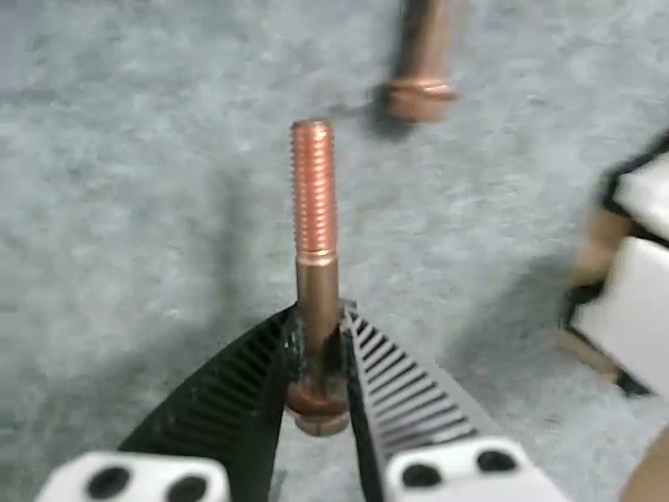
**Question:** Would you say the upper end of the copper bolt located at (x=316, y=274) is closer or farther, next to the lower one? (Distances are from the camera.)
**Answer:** closer

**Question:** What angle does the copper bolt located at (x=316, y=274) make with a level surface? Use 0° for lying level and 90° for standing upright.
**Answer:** 7°

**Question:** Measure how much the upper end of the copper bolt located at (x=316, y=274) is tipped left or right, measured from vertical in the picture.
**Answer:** left by 1°

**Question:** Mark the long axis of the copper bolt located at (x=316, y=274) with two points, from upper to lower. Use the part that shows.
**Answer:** (x=313, y=120) and (x=320, y=434)

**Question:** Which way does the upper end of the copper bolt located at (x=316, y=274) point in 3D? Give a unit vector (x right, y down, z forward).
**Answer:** x=-0.01, y=-0.97, z=-0.25

